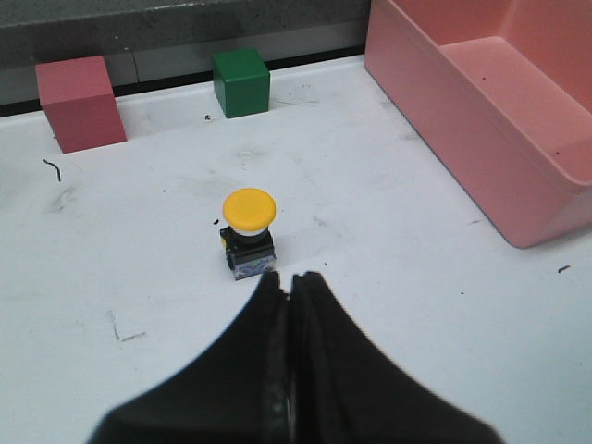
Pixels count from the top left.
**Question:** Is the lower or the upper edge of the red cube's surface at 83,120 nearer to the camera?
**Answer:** Upper.

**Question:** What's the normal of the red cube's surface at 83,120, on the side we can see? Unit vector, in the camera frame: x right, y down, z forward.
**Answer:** (0.37, 0.78, -0.50)

